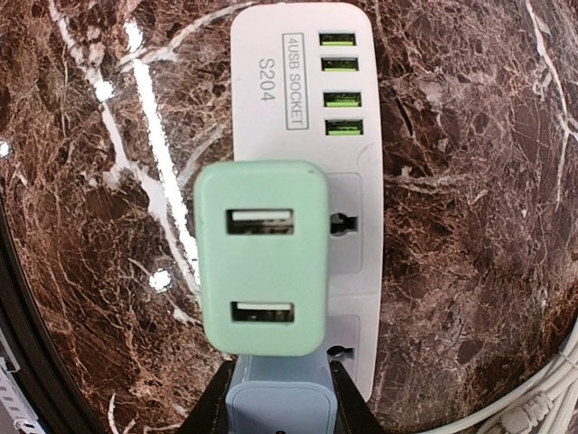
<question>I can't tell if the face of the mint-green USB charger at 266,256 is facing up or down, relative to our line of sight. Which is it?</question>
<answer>down</answer>
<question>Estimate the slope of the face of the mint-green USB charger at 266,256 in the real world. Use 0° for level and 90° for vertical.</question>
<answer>1°</answer>
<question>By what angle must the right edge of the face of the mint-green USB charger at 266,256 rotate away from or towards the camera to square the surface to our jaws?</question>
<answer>turn it away from the camera by 3°</answer>
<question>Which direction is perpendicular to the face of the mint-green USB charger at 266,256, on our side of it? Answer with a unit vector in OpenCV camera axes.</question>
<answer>[-0.04, 0.13, -0.99]</answer>
